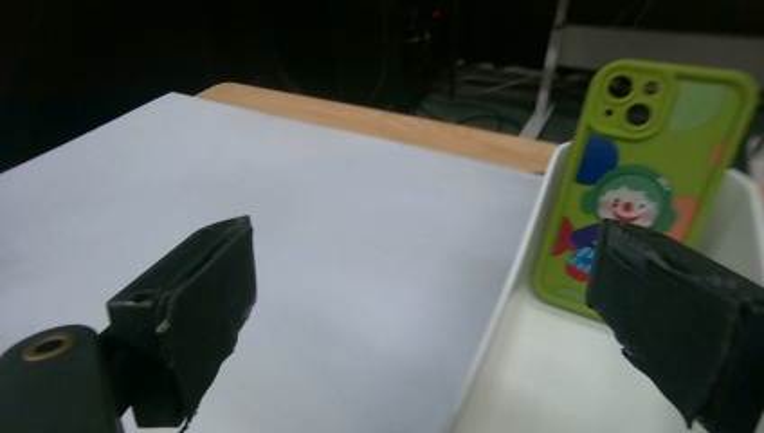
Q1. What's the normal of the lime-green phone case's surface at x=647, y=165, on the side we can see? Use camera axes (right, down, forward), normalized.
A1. [-0.43, 0.20, -0.88]

